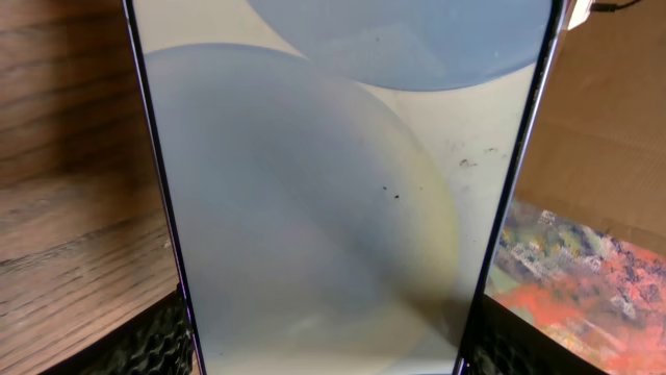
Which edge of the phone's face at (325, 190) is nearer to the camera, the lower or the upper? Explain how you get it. Normal (right, down, forward): [-0.02, 0.40, -0.92]
Result: upper
